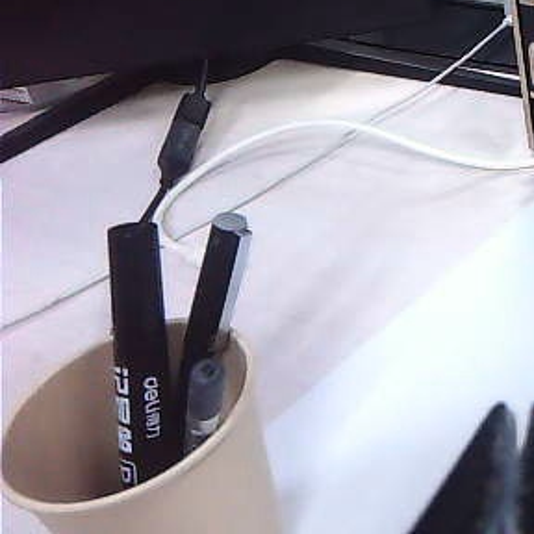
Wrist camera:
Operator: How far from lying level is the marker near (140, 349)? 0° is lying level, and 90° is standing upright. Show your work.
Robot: Ends: upper (132, 223); lower (150, 482)
Axis, lower to upper (right, down, forward): (-0.09, -0.96, -0.26)
Up: (-0.27, -0.77, -0.58)
Result: 66 degrees
